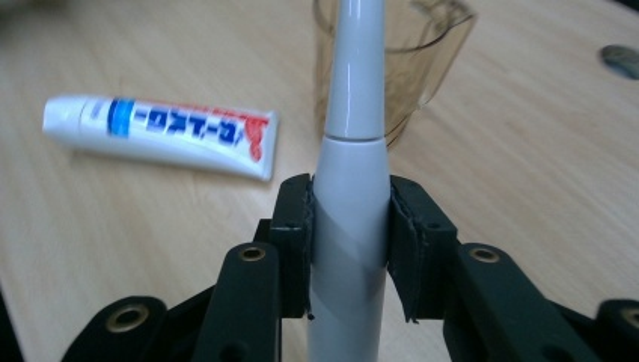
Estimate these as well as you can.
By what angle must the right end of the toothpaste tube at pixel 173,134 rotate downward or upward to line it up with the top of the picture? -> Turn it 8 deg upward
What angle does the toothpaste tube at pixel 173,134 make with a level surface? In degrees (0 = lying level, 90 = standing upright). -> 9 deg
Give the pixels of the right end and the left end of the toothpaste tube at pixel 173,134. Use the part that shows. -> 274,148 and 43,116
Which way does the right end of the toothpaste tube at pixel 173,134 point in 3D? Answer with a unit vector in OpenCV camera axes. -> [0.98, 0.13, 0.13]
